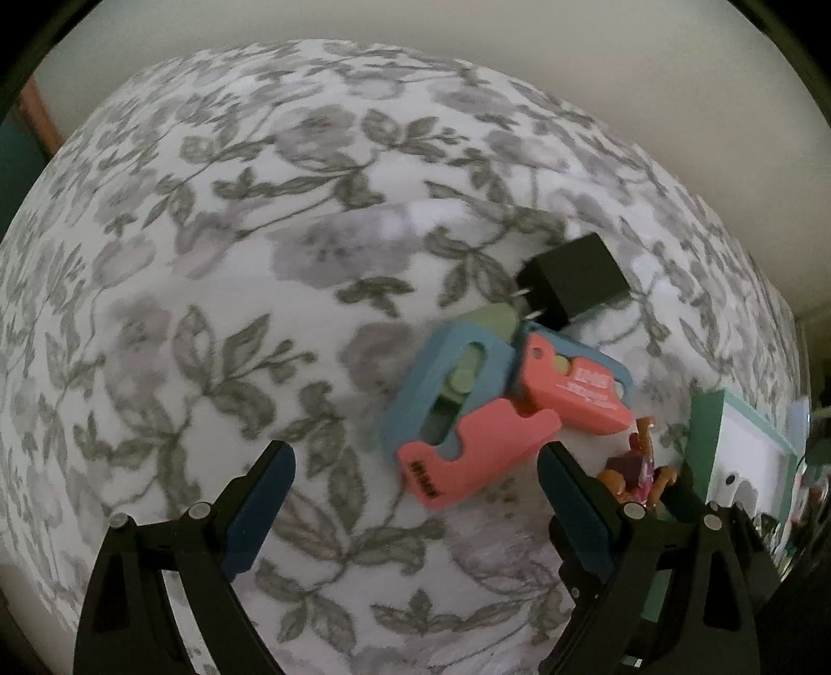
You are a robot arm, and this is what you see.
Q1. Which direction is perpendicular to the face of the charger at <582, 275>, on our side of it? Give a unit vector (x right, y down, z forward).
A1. x=0.05, y=-0.26, z=-0.97

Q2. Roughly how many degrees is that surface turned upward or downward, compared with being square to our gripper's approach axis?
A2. 27 deg up.

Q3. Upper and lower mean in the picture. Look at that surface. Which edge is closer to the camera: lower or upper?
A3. Lower.

